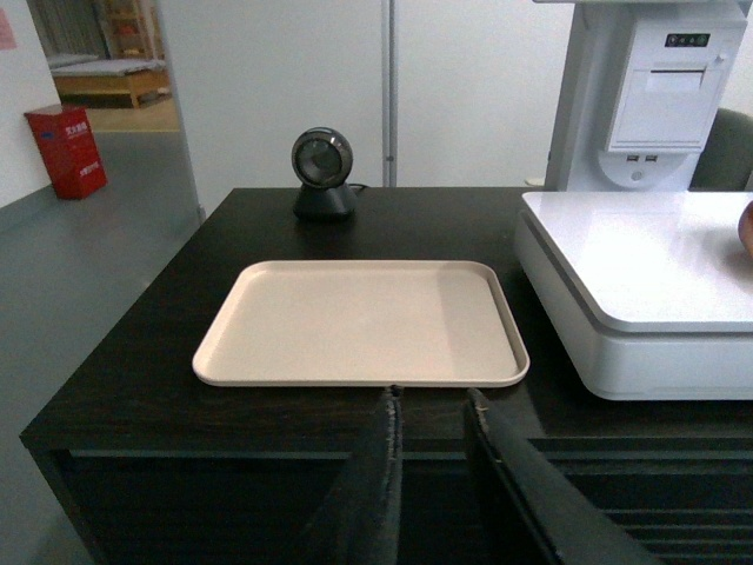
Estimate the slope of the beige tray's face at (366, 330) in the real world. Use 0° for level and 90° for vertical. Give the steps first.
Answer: Normal (right, down, forward): (-0.03, -0.87, -0.49)
Up: (-0.03, -0.87, -0.50)
Result: 0°
